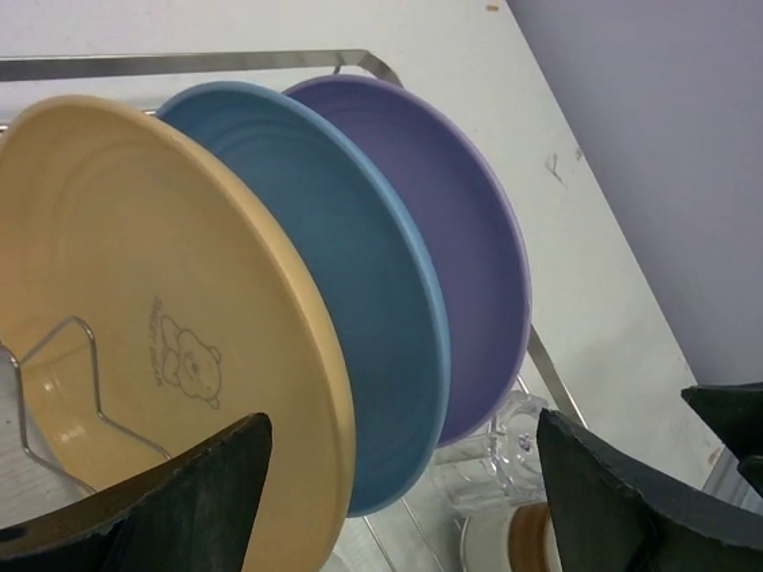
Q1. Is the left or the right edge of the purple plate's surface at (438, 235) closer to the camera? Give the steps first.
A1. Normal (right, down, forward): x=-0.49, y=0.21, z=-0.84
Result: right

